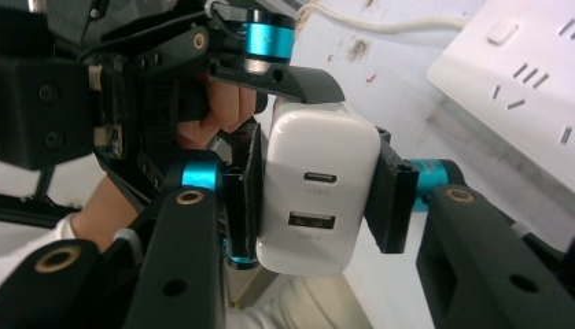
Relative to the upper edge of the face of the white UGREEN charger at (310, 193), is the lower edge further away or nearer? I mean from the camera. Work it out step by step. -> Normal (right, down, forward): [-0.03, 0.31, -0.95]
Result: further away
